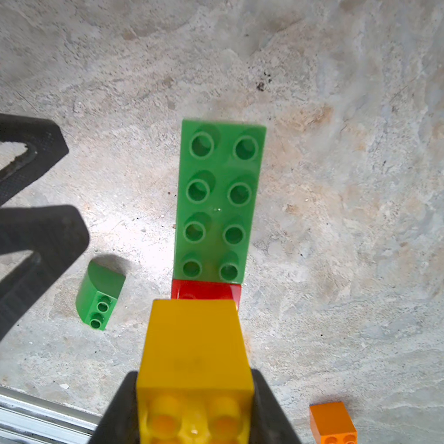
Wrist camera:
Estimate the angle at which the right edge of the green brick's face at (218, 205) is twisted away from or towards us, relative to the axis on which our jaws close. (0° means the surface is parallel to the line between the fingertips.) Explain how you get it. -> Normal (right, down, forward): x=0.10, y=0.37, z=-0.92
Line between the fingertips: x=0.99, y=0.01, z=0.11
Result: 0°
